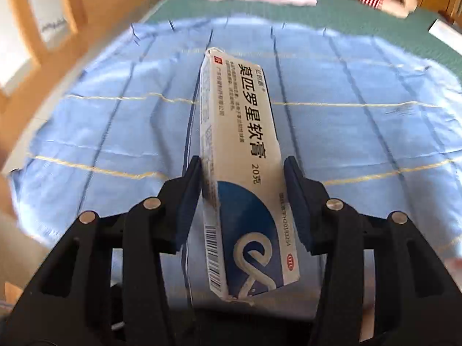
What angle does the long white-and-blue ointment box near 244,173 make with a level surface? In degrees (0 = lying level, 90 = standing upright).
11 deg.

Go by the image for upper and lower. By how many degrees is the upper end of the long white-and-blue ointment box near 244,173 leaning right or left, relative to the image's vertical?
5 deg left.

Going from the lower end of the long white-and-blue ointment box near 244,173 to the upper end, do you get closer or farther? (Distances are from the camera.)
Farther.

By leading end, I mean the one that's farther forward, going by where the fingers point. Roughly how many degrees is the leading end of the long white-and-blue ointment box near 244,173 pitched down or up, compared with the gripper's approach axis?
41 deg up.

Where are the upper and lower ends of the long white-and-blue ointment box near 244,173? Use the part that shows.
233,46 and 255,298

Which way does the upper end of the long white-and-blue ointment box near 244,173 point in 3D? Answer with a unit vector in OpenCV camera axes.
[-0.06, -0.96, 0.29]

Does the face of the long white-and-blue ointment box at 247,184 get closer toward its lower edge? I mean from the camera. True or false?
True.

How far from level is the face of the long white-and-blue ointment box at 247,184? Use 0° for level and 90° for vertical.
24 deg.

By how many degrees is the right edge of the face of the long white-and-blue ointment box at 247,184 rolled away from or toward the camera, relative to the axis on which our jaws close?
23 deg away.

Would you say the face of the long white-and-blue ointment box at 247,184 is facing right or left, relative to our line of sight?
Right.

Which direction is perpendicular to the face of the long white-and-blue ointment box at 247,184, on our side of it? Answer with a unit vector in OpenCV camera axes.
[0.36, -0.29, -0.89]

